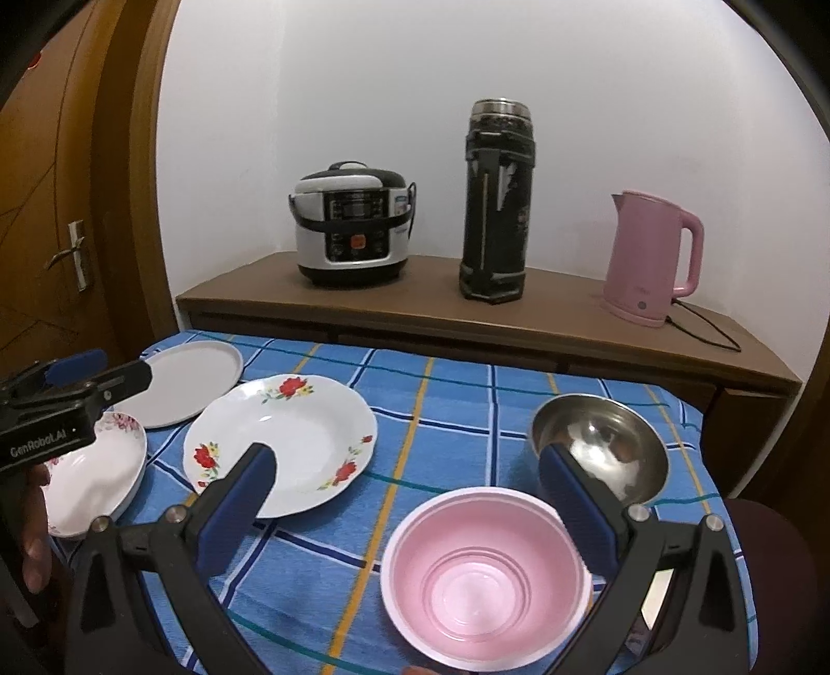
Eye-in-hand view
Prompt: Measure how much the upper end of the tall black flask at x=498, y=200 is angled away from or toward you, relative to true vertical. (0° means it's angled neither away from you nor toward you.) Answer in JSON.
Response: {"direction": "away", "degrees": 1}

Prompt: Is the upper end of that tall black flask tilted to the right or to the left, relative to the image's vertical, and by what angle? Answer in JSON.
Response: {"direction": "right", "degrees": 3}

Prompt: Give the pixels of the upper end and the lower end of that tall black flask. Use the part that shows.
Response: x=499, y=98 and x=490, y=303

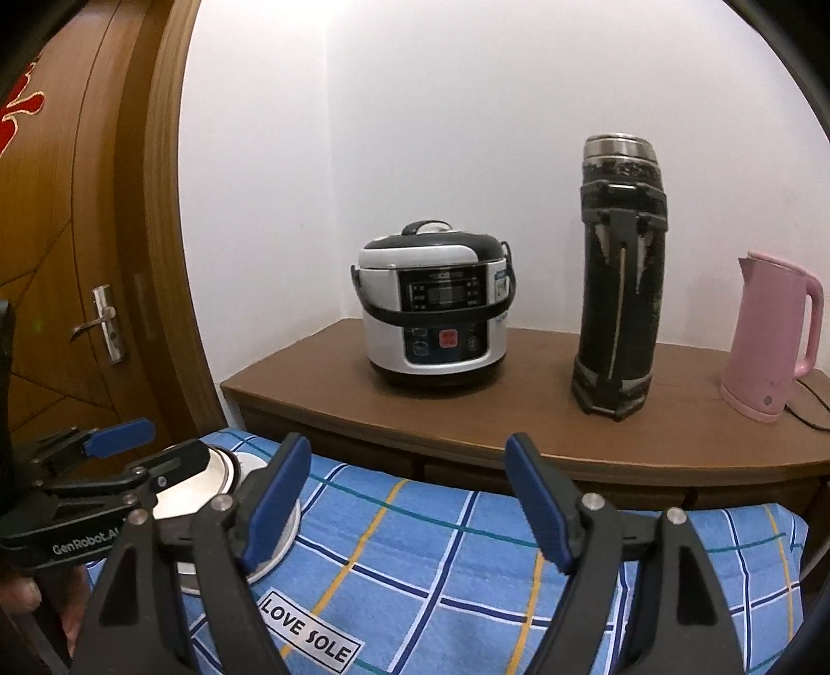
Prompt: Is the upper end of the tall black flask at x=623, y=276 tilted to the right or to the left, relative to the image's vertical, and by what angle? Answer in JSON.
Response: {"direction": "right", "degrees": 2}

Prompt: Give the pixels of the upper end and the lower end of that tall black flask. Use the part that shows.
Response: x=614, y=134 and x=604, y=417

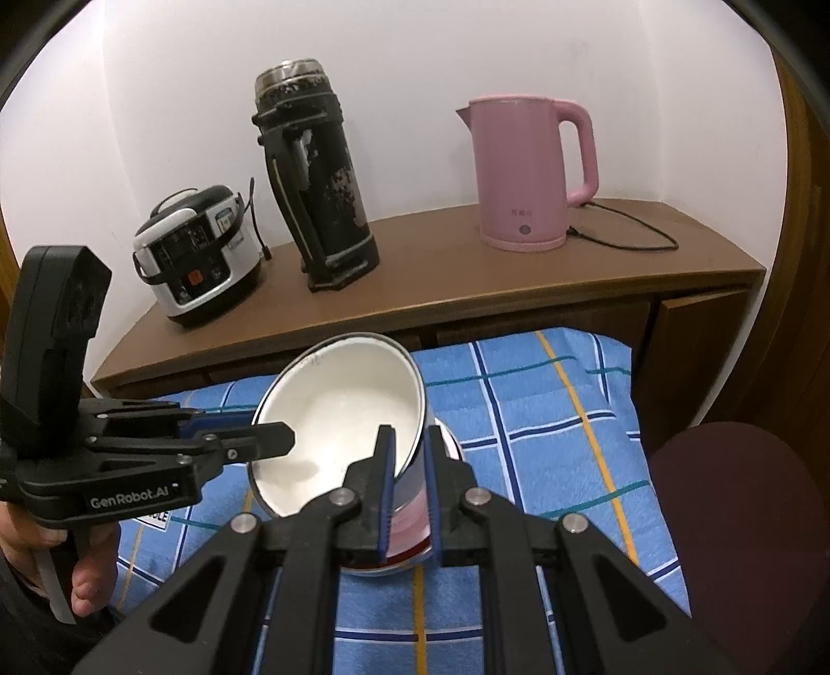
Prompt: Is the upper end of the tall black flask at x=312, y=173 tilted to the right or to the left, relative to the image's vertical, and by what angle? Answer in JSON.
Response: {"direction": "left", "degrees": 15}

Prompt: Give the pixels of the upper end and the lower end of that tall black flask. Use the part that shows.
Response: x=284, y=61 and x=345, y=287

